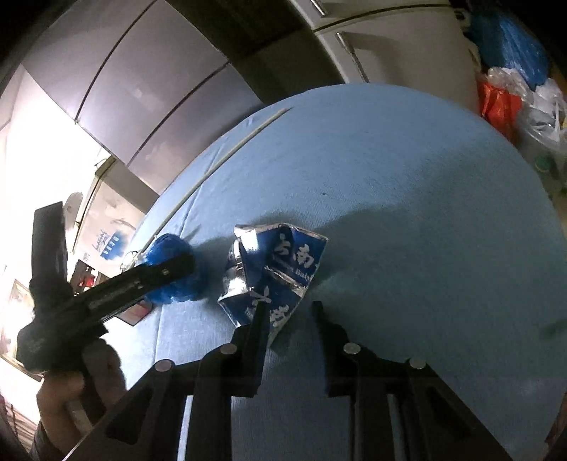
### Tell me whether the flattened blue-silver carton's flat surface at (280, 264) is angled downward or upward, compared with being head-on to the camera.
Down.

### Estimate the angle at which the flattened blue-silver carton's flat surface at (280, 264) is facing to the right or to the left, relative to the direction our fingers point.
Left by 5°.

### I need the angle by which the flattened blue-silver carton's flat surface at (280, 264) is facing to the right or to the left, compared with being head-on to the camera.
Left by 7°.

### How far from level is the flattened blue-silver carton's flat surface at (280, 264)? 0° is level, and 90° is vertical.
52°.

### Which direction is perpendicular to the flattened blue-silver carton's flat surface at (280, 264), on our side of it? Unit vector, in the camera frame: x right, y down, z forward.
x=-0.10, y=0.11, z=-0.99

